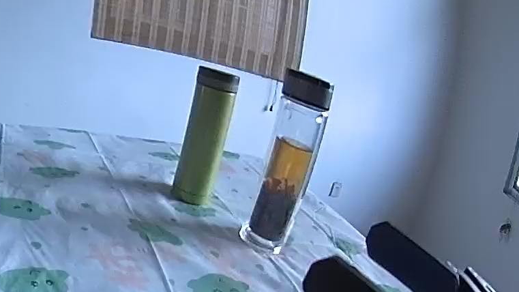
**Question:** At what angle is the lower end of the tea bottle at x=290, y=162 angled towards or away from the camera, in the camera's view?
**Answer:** 12° away from the camera

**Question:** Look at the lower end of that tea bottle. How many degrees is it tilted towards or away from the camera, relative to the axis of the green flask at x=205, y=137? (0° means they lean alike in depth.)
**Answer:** 2° away from the camera

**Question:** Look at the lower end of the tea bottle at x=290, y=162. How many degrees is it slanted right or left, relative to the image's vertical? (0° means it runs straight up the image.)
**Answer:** 16° left

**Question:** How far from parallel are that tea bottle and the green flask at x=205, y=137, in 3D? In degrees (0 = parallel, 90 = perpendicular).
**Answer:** 2°

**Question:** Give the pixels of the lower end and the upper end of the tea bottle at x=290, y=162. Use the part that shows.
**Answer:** x=261, y=248 and x=310, y=74

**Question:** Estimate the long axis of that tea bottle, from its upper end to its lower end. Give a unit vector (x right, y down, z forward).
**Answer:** x=-0.28, y=0.94, z=0.18

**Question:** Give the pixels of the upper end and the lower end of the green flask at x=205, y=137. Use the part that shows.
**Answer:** x=219, y=70 and x=187, y=203

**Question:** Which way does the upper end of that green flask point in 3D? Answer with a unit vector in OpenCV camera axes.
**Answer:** x=0.30, y=-0.94, z=-0.15

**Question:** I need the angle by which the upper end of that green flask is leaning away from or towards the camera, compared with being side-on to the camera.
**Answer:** 10° towards the camera

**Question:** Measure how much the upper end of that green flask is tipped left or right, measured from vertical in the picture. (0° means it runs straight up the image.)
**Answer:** 14° right

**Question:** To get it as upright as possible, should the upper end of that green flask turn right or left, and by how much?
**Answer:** 0°

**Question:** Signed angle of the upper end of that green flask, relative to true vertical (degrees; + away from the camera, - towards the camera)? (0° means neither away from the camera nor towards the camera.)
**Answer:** 2

